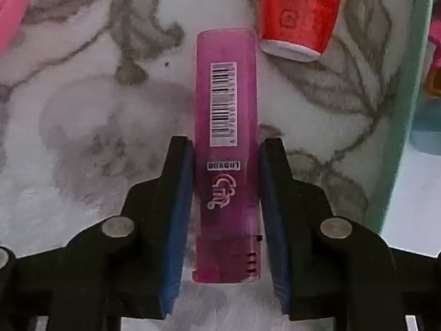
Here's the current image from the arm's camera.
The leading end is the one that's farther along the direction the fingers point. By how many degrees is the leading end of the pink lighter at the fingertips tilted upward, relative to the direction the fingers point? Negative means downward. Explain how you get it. Ends: upper (223, 29); lower (229, 283)
Axis, lower to upper (right, down, forward): [-0.02, -1.00, 0.06]
Fingers: [0.00, -0.53, 0.85]
Result: 54
